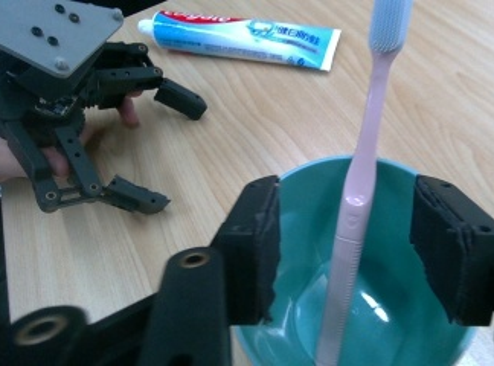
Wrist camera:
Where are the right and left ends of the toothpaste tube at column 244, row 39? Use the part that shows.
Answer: column 338, row 50 and column 137, row 26
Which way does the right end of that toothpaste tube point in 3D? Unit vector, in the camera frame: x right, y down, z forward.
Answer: [0.92, 0.18, -0.34]
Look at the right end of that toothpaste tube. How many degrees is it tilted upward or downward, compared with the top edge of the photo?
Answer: down by 7 deg
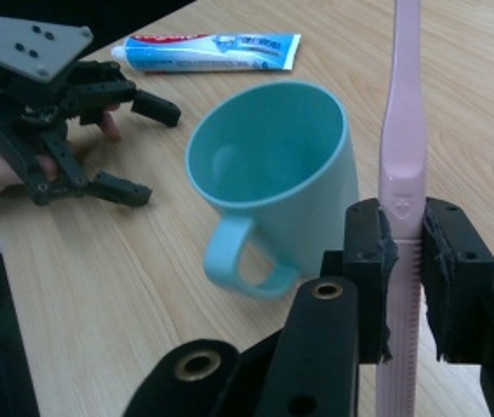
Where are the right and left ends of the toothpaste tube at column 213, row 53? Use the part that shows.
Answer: column 301, row 51 and column 113, row 56
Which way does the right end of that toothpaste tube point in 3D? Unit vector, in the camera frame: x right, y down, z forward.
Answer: [0.91, 0.03, -0.40]
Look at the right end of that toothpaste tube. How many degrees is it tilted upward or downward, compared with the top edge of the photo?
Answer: up by 1 deg
